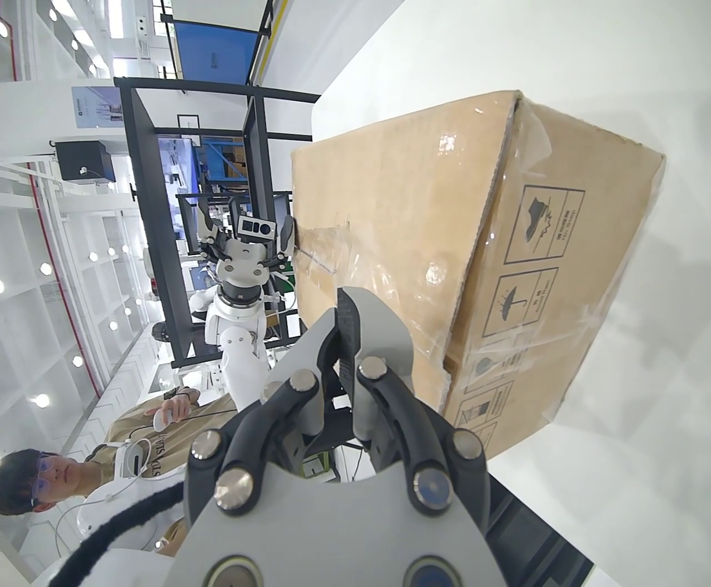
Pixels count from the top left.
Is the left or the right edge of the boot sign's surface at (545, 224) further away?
the right edge
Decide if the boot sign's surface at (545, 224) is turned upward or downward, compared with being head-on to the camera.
downward
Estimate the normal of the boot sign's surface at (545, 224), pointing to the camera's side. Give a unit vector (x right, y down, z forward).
[0.42, 0.41, -0.81]
